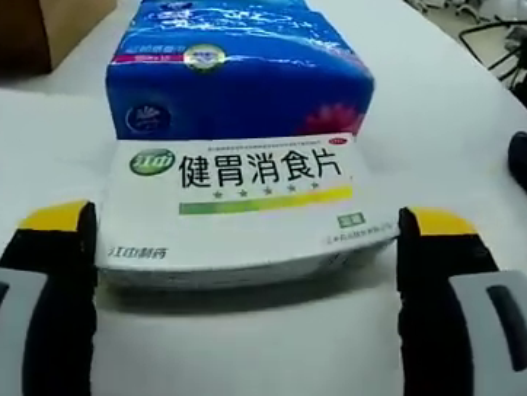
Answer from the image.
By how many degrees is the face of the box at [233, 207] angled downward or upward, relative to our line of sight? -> Upward by 35 degrees.
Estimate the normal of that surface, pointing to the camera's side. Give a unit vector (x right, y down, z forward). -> (0.10, -0.60, -0.80)
